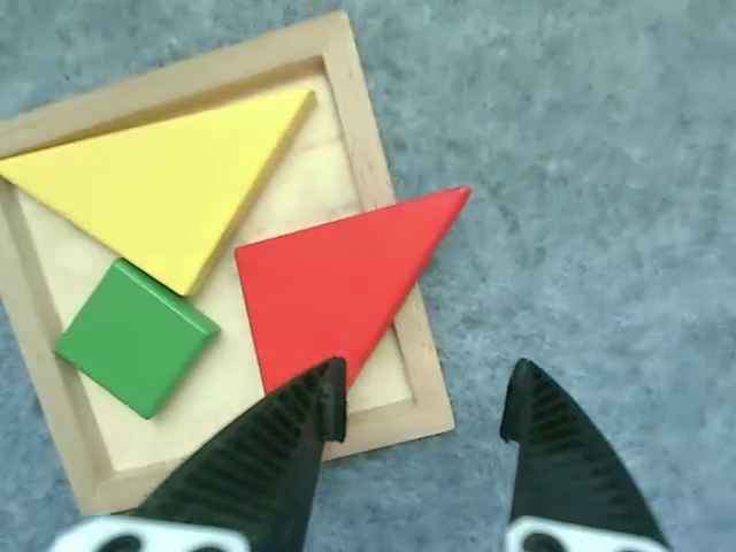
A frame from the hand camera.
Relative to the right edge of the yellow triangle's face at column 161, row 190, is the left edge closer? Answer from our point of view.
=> No.
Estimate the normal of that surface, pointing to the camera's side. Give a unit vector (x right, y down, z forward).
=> (-0.10, 0.10, -0.99)
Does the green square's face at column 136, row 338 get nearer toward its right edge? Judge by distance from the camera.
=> Yes.
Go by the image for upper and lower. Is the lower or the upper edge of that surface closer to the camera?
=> Upper.
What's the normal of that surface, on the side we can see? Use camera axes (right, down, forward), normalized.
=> (-0.09, 0.13, -0.99)
